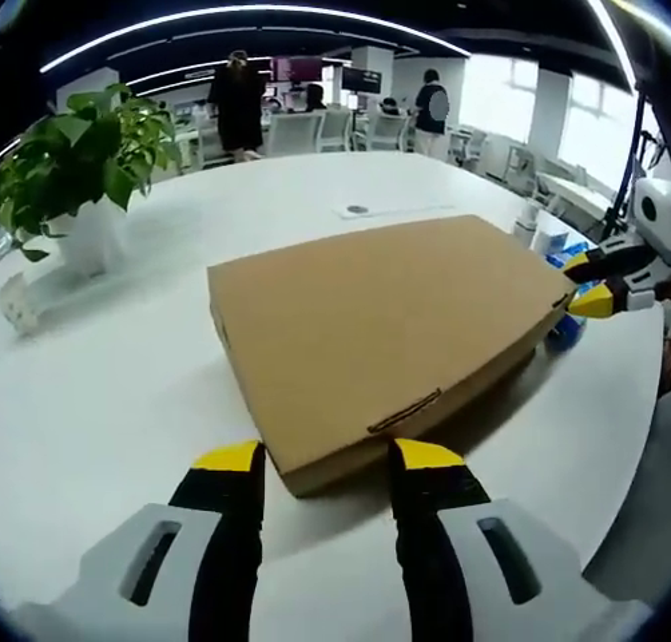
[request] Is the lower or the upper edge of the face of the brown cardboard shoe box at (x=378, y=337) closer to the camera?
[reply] The lower edge.
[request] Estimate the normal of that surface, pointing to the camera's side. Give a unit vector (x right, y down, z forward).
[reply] [0.05, -0.69, -0.72]
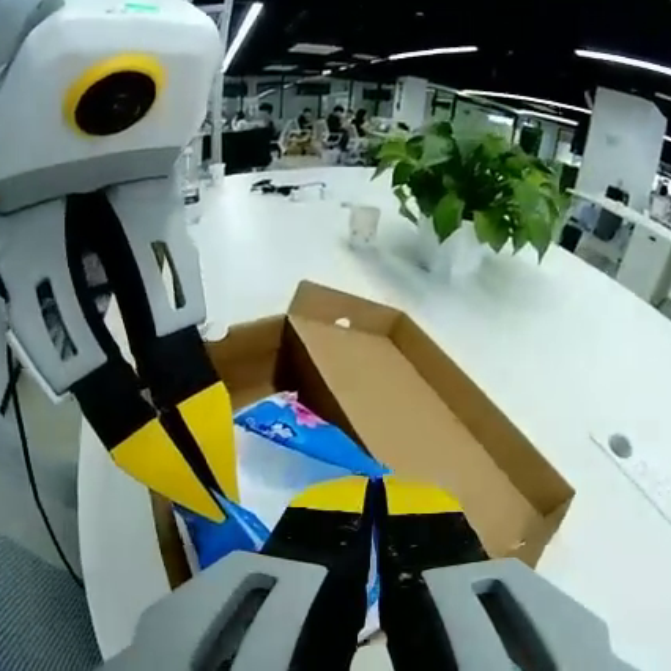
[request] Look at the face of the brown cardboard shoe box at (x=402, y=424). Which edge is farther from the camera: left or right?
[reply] The right edge.
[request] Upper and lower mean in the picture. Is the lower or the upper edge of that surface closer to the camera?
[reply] The lower edge.
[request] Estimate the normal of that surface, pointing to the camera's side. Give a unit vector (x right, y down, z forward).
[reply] [0.49, -0.79, -0.38]
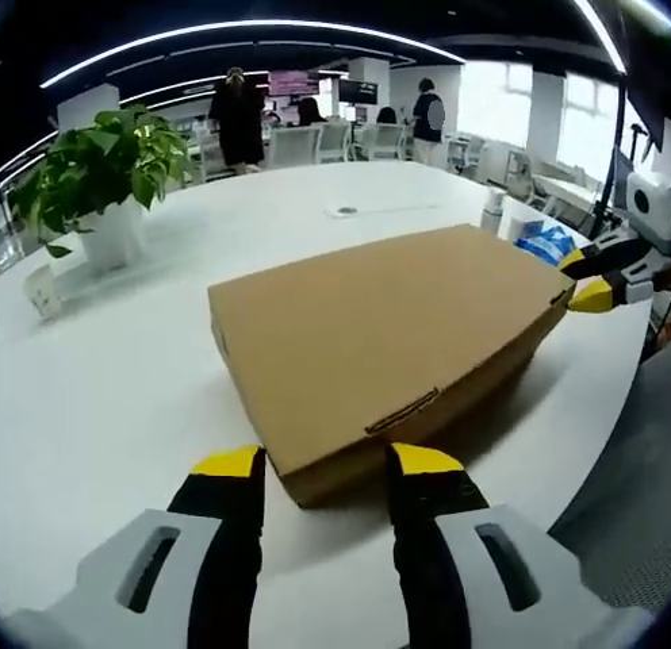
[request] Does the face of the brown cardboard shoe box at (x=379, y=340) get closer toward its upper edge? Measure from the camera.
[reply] No.
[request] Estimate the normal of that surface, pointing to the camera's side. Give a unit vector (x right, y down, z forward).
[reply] [-0.02, -0.75, -0.66]
